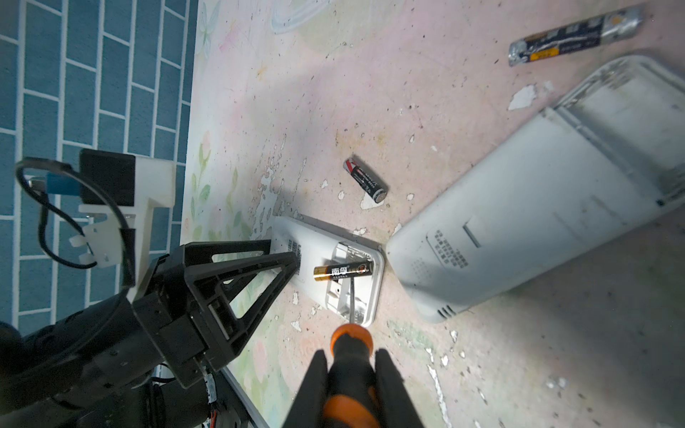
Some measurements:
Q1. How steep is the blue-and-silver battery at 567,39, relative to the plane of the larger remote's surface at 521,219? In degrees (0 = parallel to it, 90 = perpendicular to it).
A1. 3°

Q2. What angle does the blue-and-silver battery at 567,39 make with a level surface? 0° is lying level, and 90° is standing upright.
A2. 3°

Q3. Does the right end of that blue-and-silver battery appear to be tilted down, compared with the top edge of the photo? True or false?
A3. false

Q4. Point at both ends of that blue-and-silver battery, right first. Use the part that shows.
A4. 643,18 and 508,54

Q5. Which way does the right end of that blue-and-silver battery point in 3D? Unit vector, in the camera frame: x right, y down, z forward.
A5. (0.76, 0.08, -0.65)

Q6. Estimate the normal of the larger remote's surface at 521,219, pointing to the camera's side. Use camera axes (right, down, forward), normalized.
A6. (-0.68, -0.06, -0.73)

